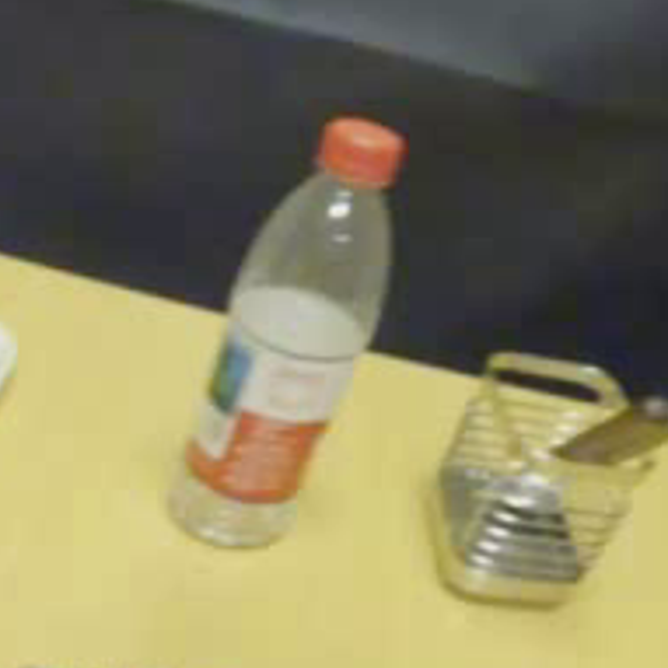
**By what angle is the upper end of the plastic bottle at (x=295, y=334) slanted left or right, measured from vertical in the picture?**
Right by 19°

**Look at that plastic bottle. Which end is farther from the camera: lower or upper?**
The lower end

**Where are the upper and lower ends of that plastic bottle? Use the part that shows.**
(x=367, y=121) and (x=217, y=545)

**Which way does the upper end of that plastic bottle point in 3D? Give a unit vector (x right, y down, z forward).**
(0.28, -0.89, -0.35)

